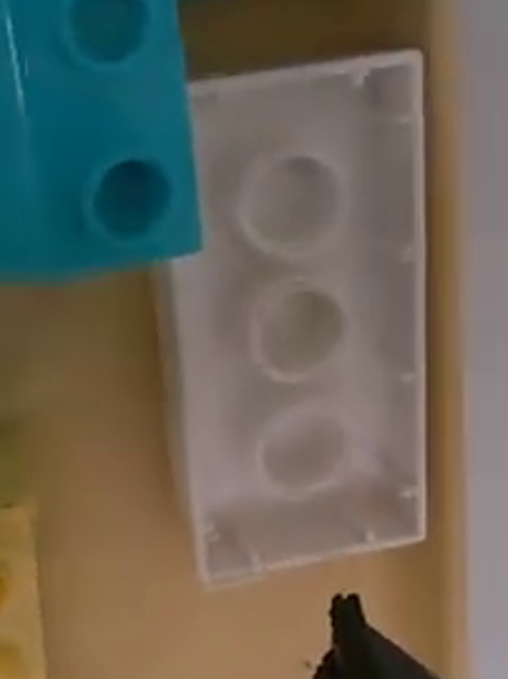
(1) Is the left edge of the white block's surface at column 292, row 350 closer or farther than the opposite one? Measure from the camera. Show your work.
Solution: Normal (right, down, forward): (0.35, 0.32, -0.88)
Result: closer
